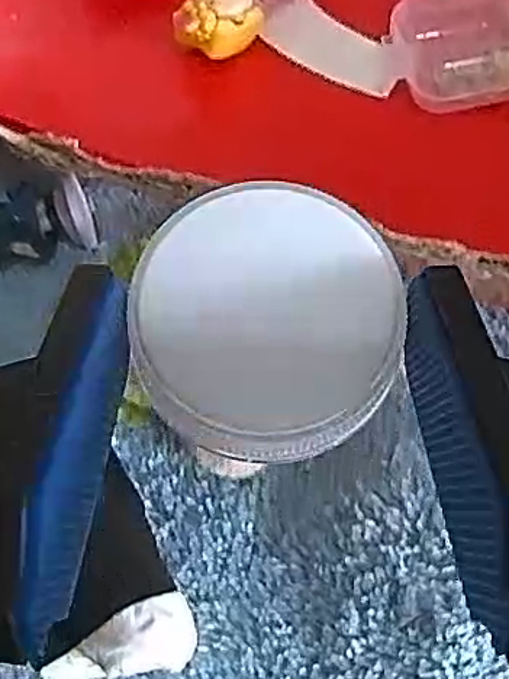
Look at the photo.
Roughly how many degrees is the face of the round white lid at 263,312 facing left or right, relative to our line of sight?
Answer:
left by 2°
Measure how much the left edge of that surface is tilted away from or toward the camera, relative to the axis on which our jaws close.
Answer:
away from the camera by 2°
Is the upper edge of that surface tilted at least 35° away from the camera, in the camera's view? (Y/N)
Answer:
N
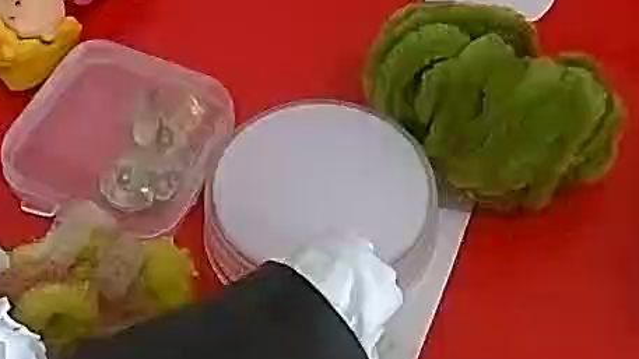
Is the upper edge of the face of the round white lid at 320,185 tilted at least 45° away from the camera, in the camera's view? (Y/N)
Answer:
N
